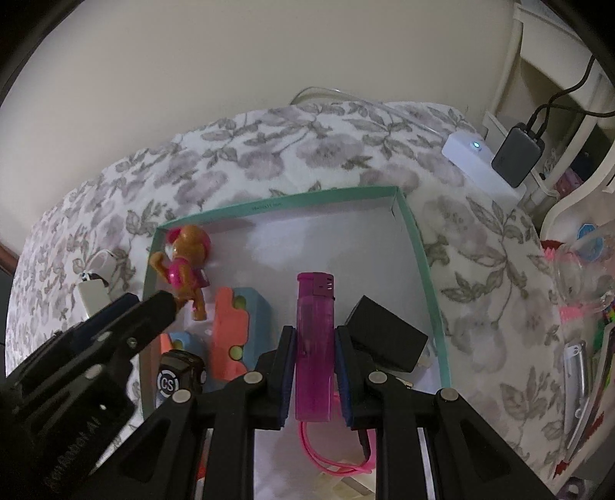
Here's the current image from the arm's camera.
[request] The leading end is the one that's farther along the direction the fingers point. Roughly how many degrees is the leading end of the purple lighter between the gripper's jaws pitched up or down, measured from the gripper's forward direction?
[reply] 54 degrees up.
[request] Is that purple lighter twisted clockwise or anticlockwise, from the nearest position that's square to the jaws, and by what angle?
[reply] 2 degrees clockwise.
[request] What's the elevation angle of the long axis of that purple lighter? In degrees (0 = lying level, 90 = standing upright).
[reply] 0 degrees.
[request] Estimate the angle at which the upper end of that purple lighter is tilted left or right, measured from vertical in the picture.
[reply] 2 degrees right.
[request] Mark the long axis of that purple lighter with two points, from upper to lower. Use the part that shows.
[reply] (316, 272) and (312, 422)
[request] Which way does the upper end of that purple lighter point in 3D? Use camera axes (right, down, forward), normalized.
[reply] [0.04, -0.89, 0.45]
